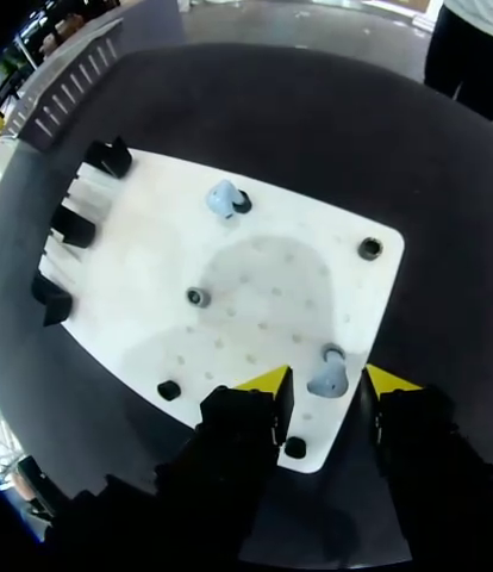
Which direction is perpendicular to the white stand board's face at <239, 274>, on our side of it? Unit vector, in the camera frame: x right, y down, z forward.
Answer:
x=-0.26, y=-0.13, z=-0.96
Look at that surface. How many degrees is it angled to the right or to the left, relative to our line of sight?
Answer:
to the left by 17 degrees
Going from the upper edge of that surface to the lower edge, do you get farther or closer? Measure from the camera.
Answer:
closer
